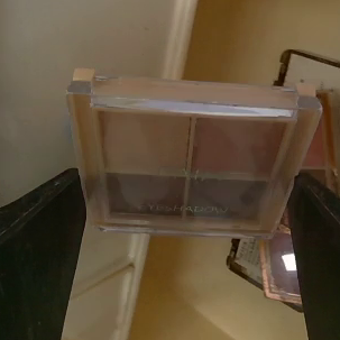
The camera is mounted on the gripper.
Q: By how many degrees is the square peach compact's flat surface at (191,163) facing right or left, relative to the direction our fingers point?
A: 2 degrees right.
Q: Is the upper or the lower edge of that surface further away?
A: The lower edge.
